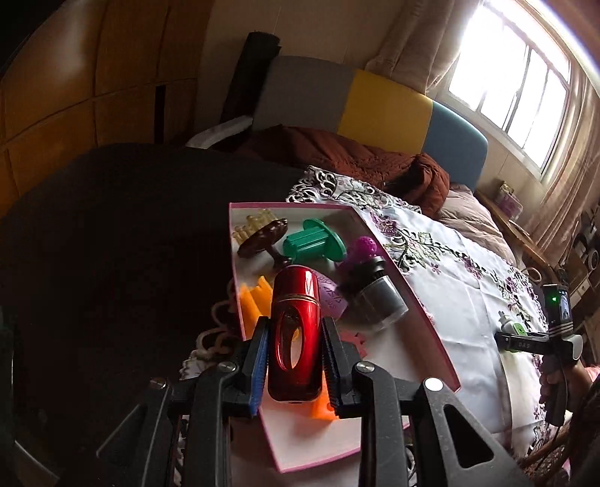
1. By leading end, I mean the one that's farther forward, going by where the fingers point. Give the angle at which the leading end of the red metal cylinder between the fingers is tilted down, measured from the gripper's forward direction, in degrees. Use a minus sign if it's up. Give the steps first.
Ends: upper (295, 265); lower (295, 401)
Axis, lower to upper (right, down, forward): [-0.01, -0.72, 0.70]
Fingers: [-0.03, -0.19, 0.98]
Result: -35
